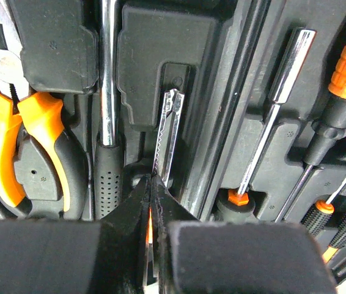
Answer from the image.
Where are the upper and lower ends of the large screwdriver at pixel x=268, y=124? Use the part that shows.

x=304, y=28 and x=237, y=205

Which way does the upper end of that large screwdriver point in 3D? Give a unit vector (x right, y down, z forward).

[0.13, -0.84, -0.53]

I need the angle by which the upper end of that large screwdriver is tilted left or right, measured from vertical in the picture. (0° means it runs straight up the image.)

right by 21°

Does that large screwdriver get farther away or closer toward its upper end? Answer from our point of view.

closer

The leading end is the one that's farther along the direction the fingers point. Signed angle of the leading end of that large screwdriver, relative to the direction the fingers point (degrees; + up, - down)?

73

